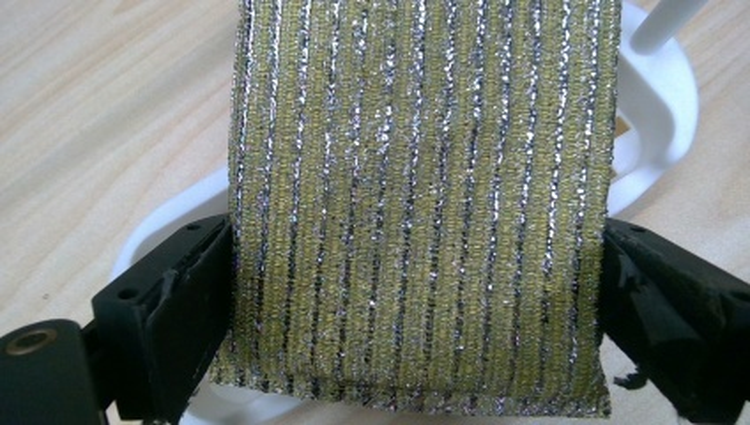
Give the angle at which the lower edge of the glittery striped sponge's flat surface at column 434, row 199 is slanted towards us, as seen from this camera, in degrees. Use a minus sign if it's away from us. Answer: 0
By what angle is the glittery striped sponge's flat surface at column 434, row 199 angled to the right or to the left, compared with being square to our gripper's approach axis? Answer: 4 deg left
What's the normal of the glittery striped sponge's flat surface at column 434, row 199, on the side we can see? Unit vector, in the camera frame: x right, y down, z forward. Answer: (-0.06, 0.03, -1.00)
